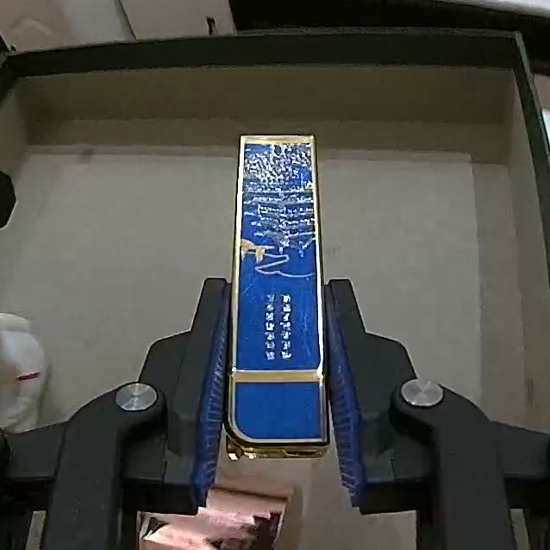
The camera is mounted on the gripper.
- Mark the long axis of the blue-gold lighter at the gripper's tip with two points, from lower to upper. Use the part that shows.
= x=276, y=455 and x=275, y=135
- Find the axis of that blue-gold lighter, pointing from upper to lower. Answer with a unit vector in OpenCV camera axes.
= [0.00, 0.84, -0.54]
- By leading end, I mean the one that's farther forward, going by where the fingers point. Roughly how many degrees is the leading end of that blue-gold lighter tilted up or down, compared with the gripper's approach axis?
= 31° up
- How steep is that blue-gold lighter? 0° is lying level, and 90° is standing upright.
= 2°
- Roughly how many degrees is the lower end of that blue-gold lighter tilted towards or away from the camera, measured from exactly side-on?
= 34° towards the camera
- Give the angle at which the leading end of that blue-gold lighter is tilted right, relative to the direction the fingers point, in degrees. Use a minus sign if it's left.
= 0
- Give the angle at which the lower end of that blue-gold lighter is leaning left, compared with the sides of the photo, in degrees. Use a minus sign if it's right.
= 0
